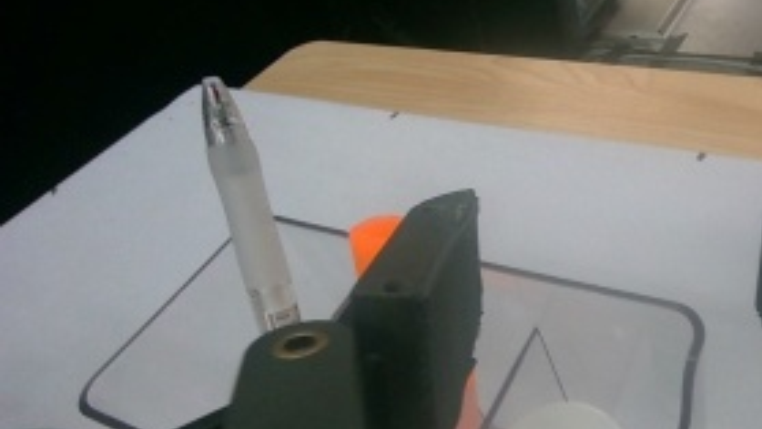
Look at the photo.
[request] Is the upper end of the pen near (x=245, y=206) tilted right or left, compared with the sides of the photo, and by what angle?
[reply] left by 16 deg
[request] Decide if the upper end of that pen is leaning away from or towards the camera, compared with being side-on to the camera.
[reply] towards
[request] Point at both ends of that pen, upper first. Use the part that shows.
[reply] (x=209, y=77) and (x=280, y=326)
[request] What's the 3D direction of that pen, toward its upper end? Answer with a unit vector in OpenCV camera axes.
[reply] (-0.18, -0.95, -0.24)
